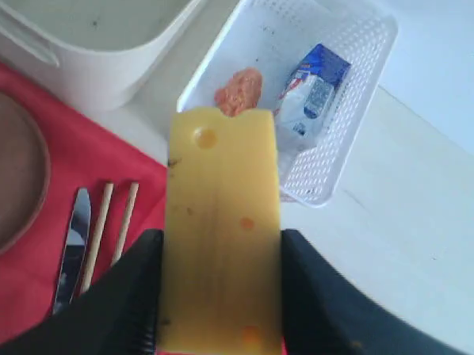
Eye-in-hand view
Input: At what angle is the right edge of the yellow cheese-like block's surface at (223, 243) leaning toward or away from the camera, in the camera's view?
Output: Away from the camera by 1°.
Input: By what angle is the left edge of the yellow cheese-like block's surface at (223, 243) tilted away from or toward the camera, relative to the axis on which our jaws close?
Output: Away from the camera by 1°.
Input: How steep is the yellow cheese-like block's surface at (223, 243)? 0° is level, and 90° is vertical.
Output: 18°.
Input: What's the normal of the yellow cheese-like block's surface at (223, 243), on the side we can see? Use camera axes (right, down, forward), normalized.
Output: x=0.05, y=-0.26, z=-0.96
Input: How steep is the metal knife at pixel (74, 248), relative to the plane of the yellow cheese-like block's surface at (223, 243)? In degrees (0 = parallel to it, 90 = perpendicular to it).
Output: 5°.
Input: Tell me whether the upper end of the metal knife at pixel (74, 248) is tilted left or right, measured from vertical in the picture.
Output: Right.
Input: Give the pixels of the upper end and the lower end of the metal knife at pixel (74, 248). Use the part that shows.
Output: (86, 188) and (60, 314)
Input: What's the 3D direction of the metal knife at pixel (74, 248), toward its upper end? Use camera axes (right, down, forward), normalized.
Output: x=0.11, y=-0.98, z=0.18
